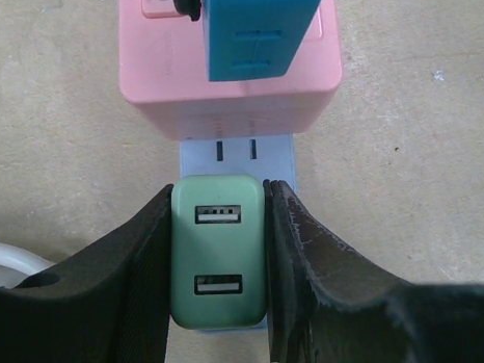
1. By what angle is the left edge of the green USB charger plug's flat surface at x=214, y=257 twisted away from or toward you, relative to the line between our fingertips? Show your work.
Normal (right, down, forward): x=0.01, y=-0.10, z=-0.99
Line between the fingertips: x=1.00, y=0.01, z=-0.01
Result: 1 deg toward me.
